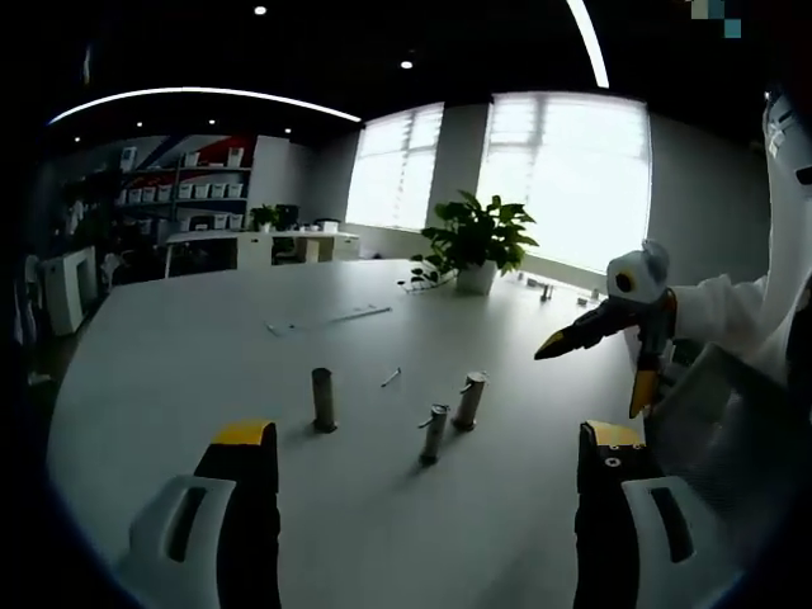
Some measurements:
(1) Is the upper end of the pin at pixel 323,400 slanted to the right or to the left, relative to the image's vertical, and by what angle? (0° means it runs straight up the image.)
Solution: 4 degrees to the left
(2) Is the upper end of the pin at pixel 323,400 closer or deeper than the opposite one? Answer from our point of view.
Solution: closer
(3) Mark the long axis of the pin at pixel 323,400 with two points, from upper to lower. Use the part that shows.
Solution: 321,368 and 326,432
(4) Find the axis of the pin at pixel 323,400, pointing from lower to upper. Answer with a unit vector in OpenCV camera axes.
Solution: x=0.11, y=-0.96, z=-0.27
